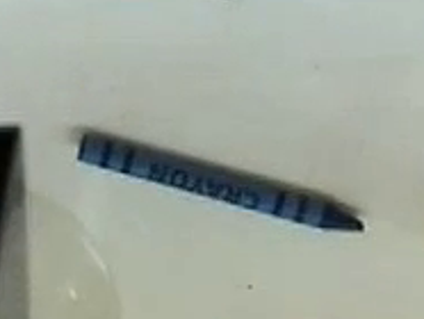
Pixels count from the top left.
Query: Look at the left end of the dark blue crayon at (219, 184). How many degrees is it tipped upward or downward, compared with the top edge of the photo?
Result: up by 16 degrees
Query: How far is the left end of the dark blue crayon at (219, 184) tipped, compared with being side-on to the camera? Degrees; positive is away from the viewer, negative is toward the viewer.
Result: 1
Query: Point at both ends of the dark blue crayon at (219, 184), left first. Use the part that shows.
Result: (77, 144) and (362, 224)
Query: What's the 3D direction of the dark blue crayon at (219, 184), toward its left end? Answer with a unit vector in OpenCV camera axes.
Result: x=-0.96, y=-0.27, z=0.03
